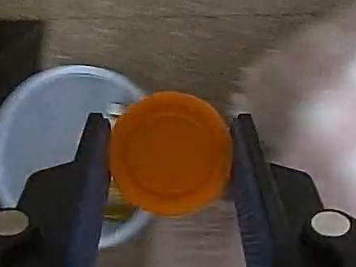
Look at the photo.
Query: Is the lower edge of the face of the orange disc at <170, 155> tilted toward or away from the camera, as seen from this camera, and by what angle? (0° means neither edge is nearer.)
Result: 7 deg away from the camera
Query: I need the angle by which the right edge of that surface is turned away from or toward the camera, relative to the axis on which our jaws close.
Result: 2 deg toward the camera
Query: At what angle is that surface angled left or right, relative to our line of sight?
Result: 2 deg left
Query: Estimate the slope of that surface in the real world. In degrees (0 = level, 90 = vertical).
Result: 12 deg
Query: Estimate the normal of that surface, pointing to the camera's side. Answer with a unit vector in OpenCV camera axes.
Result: x=-0.03, y=0.07, z=-1.00
